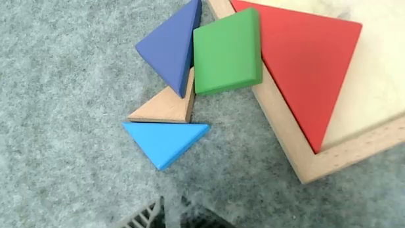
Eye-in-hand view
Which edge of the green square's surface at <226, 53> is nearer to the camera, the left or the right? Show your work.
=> Normal (right, down, forward): [-0.51, -0.16, -0.85]
Result: Right
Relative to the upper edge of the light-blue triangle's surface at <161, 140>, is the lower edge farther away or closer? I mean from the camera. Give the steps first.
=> Normal (right, down, forward): [-0.21, -0.33, -0.92]
Result: Closer
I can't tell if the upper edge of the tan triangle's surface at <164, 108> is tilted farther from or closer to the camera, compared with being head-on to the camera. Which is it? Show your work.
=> Normal (right, down, forward): [-0.32, -0.46, -0.83]
Result: Farther
